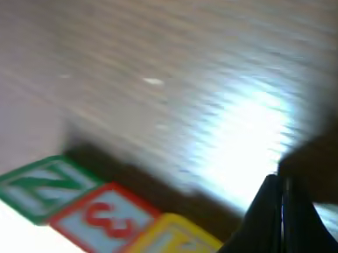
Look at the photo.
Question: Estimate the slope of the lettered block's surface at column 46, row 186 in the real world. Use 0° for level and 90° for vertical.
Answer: 84 deg

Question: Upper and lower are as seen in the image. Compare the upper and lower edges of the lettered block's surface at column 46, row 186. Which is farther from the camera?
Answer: Upper

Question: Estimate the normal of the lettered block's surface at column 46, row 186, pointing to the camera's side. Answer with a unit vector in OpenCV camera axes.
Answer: x=0.14, y=-0.82, z=-0.56

